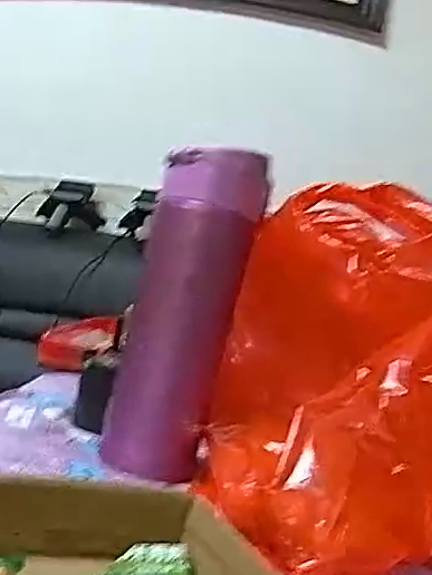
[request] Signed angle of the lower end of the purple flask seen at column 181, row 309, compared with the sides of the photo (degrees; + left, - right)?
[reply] 14
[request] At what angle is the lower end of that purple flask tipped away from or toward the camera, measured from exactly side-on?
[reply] 2° toward
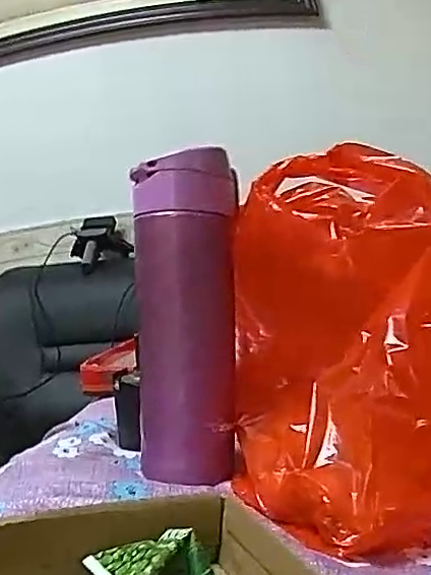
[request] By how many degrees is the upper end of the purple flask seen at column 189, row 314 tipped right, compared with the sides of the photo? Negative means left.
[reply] -1
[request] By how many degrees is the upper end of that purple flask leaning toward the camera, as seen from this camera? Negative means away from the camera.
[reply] -1
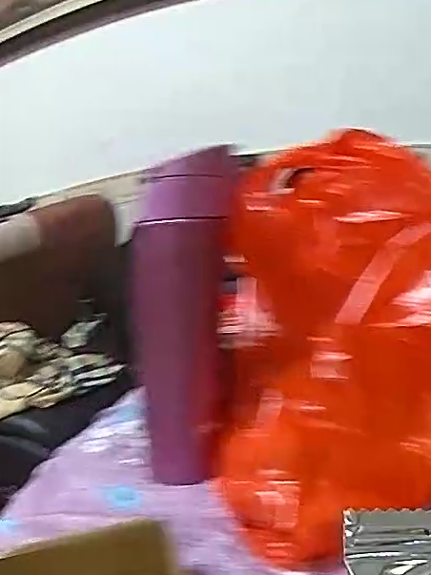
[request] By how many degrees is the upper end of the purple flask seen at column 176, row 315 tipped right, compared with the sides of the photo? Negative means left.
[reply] -1
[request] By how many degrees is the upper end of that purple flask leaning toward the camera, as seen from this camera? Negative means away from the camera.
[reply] 6
